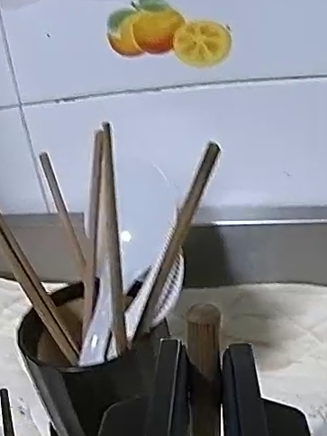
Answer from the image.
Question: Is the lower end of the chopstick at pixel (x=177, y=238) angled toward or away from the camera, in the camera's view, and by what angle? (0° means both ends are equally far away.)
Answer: 16° away

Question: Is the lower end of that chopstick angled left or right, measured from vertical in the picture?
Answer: left

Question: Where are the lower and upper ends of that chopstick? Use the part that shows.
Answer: (x=139, y=334) and (x=214, y=142)

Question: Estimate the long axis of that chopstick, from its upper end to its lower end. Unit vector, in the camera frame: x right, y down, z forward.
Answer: [-0.35, 0.91, 0.24]

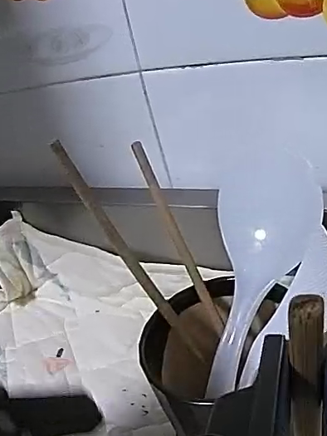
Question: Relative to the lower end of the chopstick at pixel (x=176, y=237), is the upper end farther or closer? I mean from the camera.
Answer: farther

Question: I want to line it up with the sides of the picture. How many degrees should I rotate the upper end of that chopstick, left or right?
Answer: turn it 25° right

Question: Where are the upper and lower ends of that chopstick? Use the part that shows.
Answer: (x=134, y=141) and (x=222, y=332)

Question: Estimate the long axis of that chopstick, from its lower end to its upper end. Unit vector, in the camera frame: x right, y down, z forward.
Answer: [-0.40, -0.88, 0.23]

